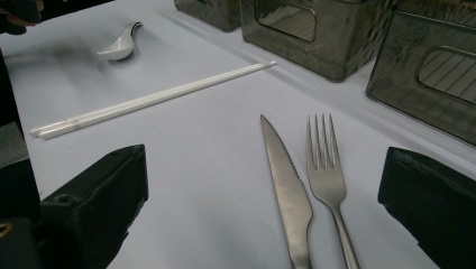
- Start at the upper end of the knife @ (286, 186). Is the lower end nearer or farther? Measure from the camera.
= Nearer
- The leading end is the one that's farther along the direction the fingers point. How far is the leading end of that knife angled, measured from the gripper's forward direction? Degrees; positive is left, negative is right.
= 6
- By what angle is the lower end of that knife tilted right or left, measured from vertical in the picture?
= Right by 15°
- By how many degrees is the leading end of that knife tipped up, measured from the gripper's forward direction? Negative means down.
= 29
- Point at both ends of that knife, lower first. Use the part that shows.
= (308, 268) and (267, 114)
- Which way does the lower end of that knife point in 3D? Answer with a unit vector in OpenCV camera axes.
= (0.10, 0.73, -0.68)
